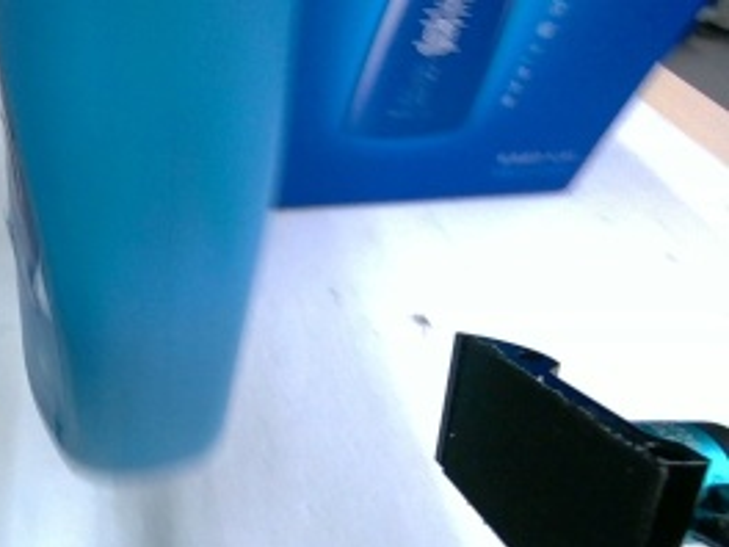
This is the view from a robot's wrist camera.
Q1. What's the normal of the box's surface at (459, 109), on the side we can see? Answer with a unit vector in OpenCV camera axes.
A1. [0.34, 0.67, -0.66]

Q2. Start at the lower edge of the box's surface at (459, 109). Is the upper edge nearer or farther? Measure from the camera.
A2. Nearer

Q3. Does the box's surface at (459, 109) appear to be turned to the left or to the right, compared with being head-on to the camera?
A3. Right

